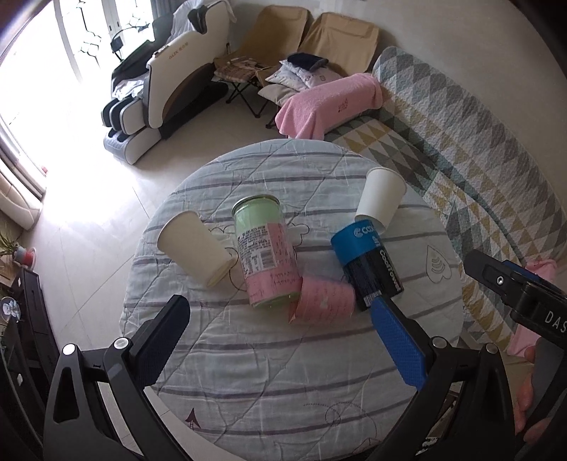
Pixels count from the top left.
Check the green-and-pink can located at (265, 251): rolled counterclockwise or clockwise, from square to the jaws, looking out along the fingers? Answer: counterclockwise
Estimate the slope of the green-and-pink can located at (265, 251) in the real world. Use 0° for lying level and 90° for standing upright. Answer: 1 degree
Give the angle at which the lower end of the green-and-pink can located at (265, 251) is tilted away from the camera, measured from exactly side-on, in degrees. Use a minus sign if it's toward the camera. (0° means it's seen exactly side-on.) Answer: -21
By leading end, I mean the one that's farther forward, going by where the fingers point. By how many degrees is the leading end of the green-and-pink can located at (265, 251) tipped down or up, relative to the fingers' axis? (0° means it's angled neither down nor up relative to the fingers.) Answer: 50 degrees up
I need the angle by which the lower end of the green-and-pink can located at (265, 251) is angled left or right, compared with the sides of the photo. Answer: 15 degrees right
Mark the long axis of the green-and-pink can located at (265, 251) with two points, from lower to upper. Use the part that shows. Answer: (280, 307) and (250, 196)
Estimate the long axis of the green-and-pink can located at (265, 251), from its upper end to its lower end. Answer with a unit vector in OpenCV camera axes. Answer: [0.28, 0.87, -0.40]
